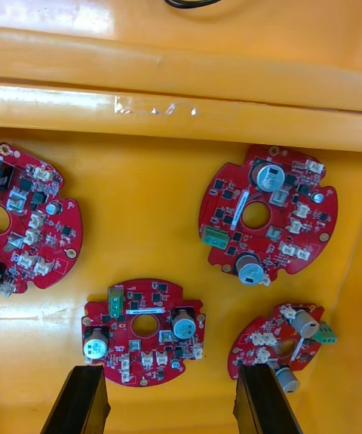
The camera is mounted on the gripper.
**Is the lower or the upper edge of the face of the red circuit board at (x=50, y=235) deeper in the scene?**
The lower edge

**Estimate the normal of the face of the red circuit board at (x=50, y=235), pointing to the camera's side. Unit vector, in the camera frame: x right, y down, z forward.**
(0.01, 0.26, -0.97)

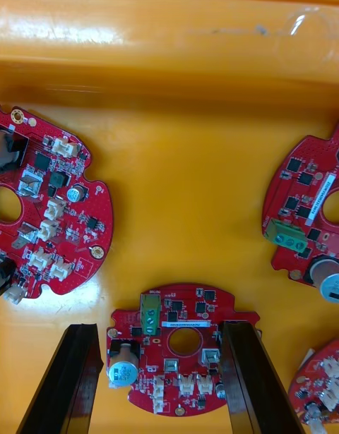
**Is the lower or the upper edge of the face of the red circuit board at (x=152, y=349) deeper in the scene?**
The lower edge

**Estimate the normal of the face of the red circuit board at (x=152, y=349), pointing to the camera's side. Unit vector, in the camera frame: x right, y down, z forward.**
(0.05, 0.24, -0.97)

